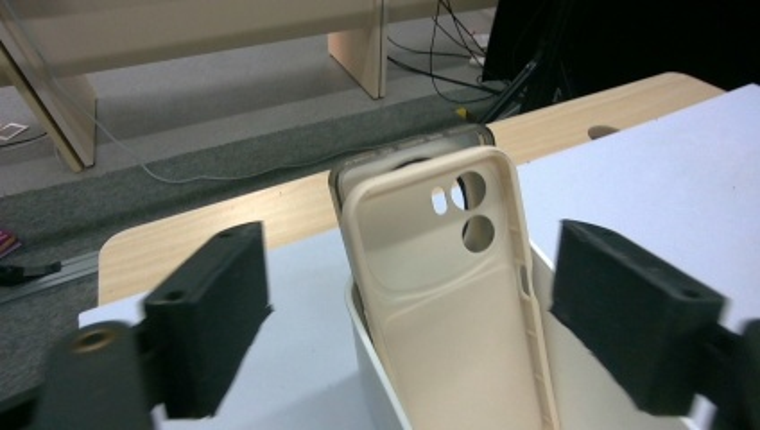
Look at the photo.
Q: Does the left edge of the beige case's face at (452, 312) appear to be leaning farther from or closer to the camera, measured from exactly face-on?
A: closer
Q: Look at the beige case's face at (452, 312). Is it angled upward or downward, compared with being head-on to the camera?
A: down
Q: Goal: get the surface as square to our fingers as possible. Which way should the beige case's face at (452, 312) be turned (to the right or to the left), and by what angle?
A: turn it 20° left
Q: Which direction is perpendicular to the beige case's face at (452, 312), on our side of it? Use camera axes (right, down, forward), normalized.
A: x=0.34, y=0.09, z=-0.94
